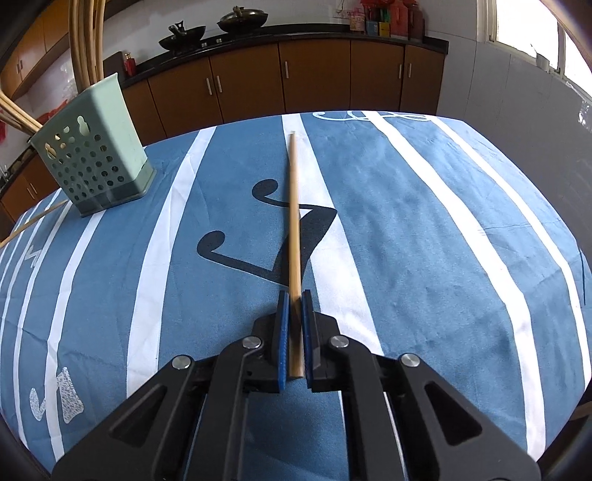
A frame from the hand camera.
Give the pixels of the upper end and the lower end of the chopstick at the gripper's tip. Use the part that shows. (293, 132) and (296, 377)
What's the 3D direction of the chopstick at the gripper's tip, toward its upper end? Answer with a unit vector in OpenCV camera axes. (-0.01, -0.77, 0.64)
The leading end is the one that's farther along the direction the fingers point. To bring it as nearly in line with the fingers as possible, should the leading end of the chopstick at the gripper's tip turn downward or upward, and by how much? Turn it down by 36 degrees
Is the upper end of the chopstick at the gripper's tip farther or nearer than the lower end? Farther
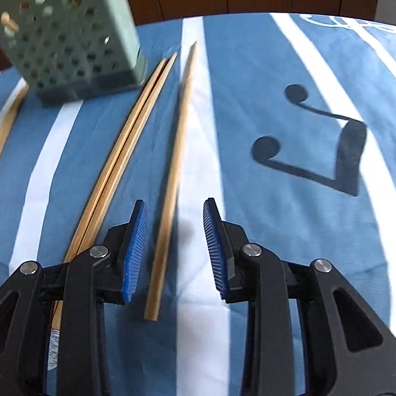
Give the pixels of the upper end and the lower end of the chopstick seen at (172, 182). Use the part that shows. (194, 42) and (150, 320)
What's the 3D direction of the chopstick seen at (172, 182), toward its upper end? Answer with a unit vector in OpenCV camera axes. (0.08, -0.91, 0.40)
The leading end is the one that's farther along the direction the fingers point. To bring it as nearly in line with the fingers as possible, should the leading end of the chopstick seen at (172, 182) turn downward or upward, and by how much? Turn it down by 40 degrees
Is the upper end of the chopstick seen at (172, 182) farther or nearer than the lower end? Farther
